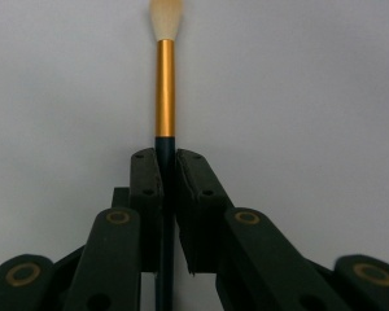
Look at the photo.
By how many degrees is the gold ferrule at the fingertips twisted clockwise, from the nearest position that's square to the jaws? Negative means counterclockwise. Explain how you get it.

Ends: upper 165,40; lower 165,136
Axis, lower to upper (right, down, forward): x=0.00, y=-1.00, z=-0.03
Fingers: x=-0.18, y=-0.31, z=0.93
Result: 0

